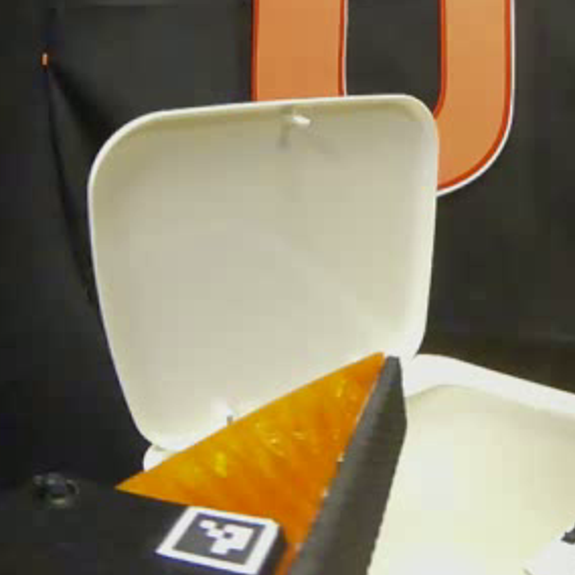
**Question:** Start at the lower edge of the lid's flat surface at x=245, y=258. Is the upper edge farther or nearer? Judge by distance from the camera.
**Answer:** nearer

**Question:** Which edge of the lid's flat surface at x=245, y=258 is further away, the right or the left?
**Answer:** right

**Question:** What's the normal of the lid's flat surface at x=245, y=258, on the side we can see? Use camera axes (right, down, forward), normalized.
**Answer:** x=0.62, y=0.36, z=-0.70

